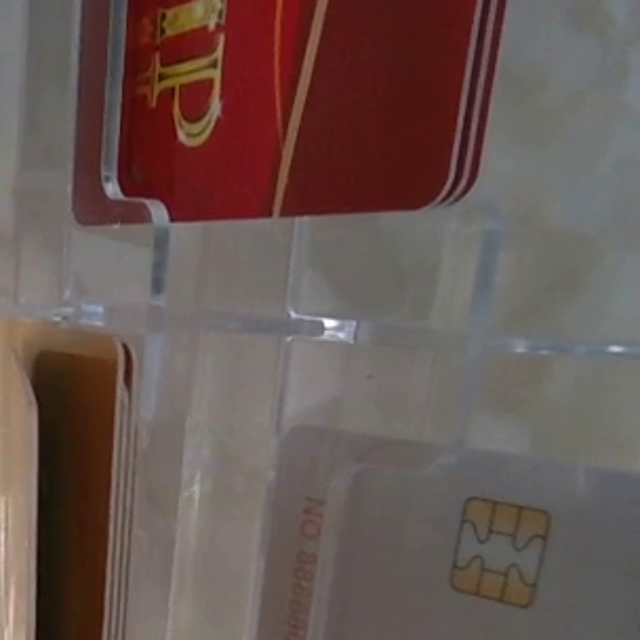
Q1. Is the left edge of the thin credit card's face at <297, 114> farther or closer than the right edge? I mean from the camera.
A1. farther

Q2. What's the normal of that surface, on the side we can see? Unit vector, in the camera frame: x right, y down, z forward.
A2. x=-0.57, y=-0.05, z=-0.82

